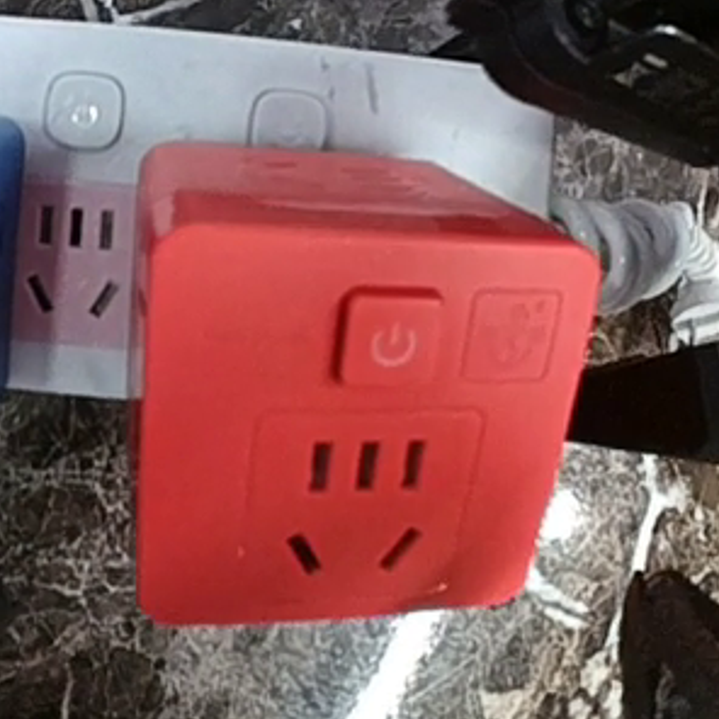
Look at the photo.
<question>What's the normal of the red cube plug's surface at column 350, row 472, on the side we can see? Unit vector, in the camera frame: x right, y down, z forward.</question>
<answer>[0.22, 0.38, -0.90]</answer>
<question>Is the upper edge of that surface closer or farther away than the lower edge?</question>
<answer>Closer.</answer>
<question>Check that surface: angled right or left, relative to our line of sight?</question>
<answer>Right.</answer>
